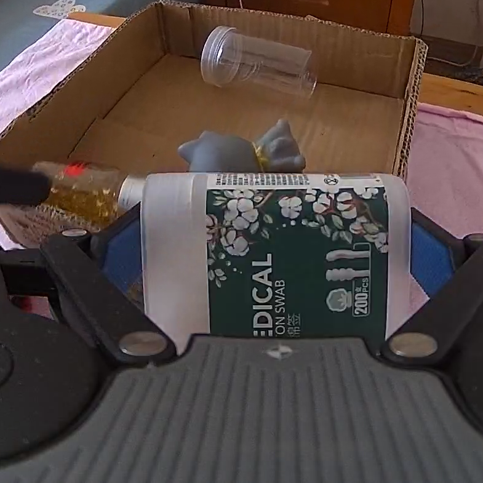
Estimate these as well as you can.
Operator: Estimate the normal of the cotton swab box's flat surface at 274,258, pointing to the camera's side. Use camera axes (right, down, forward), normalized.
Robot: [-0.04, 0.13, -0.99]
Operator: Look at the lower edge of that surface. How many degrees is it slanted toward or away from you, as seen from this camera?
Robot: Away by 10 deg.
